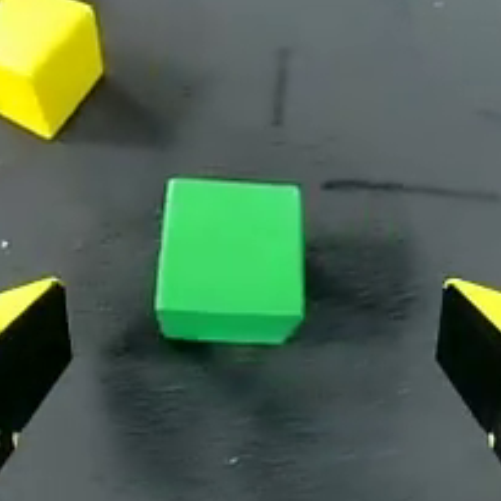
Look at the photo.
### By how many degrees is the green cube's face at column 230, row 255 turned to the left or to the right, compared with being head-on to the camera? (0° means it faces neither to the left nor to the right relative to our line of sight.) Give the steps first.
Normal (right, down, forward): (0.06, -0.35, -0.94)
Result: 2 degrees right.

